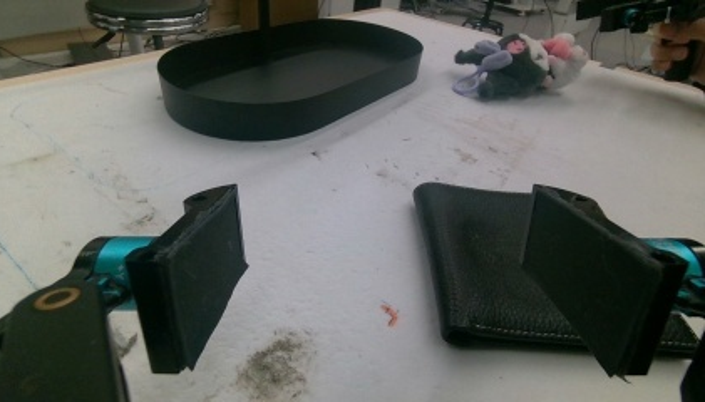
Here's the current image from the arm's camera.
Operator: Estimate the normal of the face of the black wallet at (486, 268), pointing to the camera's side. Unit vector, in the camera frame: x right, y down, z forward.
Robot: x=0.13, y=-0.77, z=-0.63
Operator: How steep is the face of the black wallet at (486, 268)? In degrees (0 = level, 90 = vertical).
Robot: 2°
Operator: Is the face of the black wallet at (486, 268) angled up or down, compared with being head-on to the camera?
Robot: up
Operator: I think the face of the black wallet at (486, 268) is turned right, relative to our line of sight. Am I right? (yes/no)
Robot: yes
